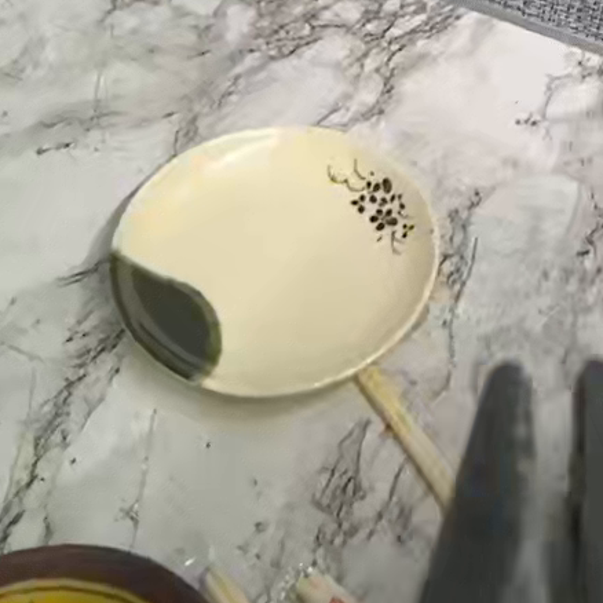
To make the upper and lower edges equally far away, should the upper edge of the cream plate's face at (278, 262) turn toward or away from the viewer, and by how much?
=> Turn it toward the viewer by 39 deg
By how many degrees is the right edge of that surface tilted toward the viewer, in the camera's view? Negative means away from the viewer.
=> -6
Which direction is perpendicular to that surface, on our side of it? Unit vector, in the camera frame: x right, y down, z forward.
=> [0.10, -0.60, -0.79]
